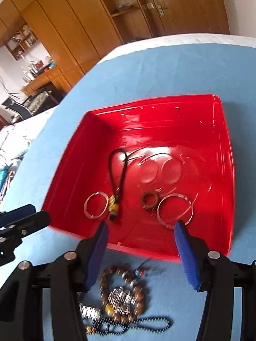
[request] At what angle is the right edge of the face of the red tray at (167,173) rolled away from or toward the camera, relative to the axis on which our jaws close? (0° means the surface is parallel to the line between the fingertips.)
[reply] Toward by 19°.
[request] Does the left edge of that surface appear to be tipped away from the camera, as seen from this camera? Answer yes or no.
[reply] Yes.
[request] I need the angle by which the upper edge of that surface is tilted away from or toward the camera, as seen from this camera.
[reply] Away by 30°.
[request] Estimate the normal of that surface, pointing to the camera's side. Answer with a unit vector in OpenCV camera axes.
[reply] [-0.38, -0.51, -0.77]
